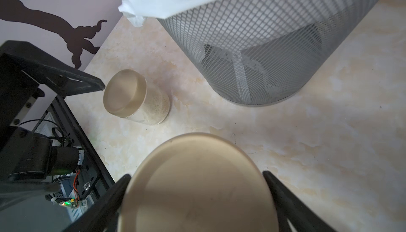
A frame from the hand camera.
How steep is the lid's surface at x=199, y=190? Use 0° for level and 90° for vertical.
18°

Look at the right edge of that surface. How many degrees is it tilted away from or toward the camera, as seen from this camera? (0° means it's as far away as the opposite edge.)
Toward the camera by 2°

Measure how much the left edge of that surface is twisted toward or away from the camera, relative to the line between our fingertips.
Away from the camera by 3°

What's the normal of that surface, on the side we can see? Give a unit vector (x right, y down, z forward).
x=-0.02, y=-0.26, z=-0.97

